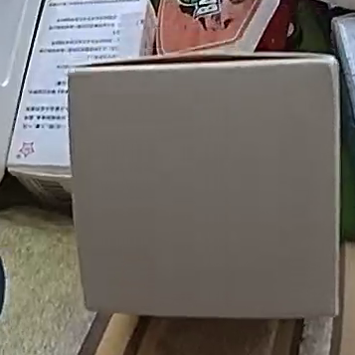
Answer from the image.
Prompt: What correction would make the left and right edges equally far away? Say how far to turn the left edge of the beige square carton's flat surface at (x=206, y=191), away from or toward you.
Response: turn it toward me by 7°

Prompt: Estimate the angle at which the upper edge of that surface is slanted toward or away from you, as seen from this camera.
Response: toward by 11°

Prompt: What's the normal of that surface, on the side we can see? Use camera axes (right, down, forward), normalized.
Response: (-0.16, 0.16, -0.97)

